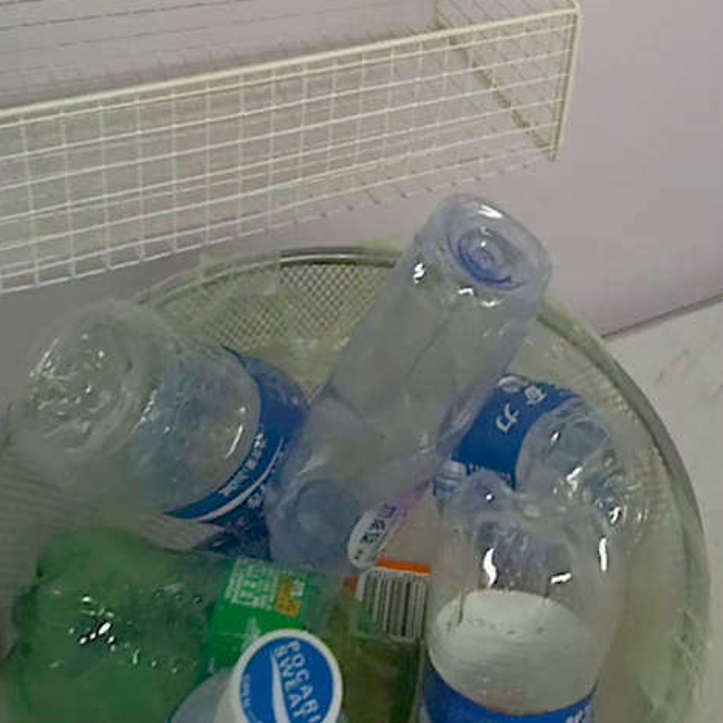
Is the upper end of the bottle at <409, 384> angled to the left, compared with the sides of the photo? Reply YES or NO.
NO

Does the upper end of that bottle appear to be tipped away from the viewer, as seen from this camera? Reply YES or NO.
NO

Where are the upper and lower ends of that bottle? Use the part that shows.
<514, 220> and <290, 569>

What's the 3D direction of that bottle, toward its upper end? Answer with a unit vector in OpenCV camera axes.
[0.40, -0.61, -0.69]

